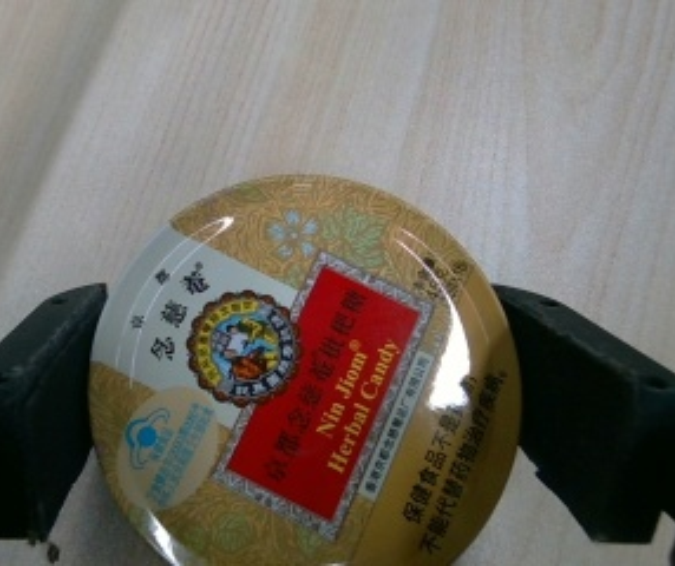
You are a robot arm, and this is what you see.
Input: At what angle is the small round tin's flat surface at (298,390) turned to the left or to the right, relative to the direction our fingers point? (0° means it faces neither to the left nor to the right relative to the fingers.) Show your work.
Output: Normal (right, down, forward): x=0.15, y=-0.16, z=-0.98
Fingers: x=-0.16, y=-0.30, z=0.94
Result: 1° to the left.
